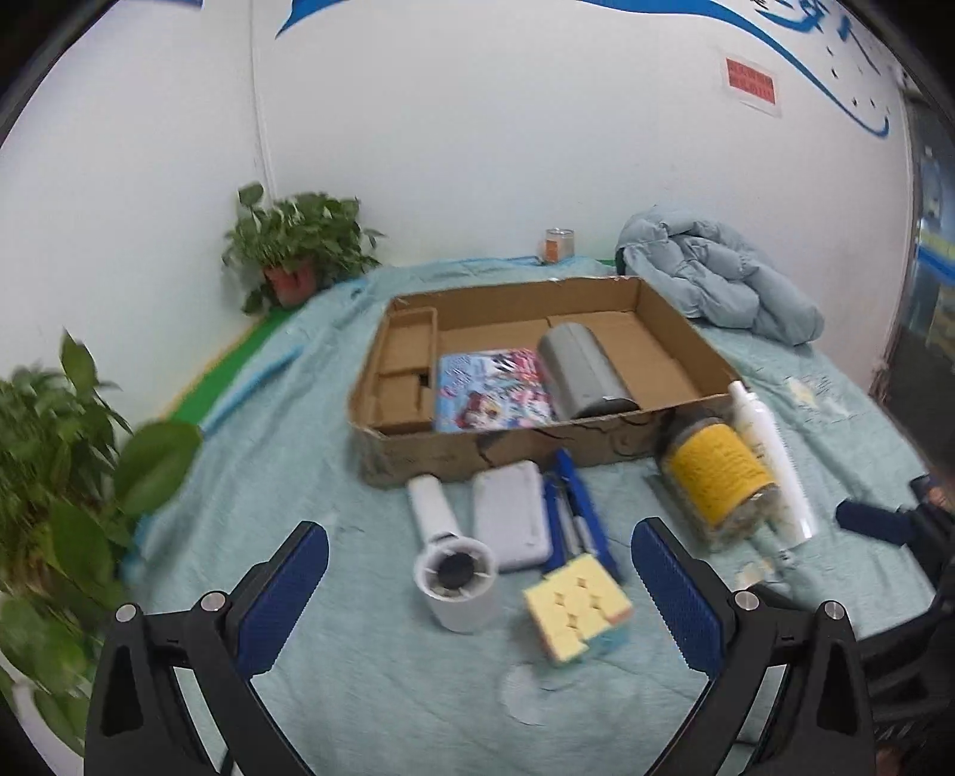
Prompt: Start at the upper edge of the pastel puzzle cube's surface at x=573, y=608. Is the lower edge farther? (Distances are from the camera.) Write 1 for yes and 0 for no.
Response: 0

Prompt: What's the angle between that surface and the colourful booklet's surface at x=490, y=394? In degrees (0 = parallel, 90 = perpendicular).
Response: 10 degrees

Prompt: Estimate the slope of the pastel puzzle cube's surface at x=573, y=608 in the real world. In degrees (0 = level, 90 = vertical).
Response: 11 degrees

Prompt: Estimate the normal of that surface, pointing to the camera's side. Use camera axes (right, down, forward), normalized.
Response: (-0.25, -0.75, -0.62)

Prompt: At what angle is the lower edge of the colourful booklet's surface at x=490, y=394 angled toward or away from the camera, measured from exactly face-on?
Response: 51 degrees toward the camera

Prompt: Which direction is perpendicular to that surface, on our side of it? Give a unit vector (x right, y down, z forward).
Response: (-0.09, -0.79, -0.61)

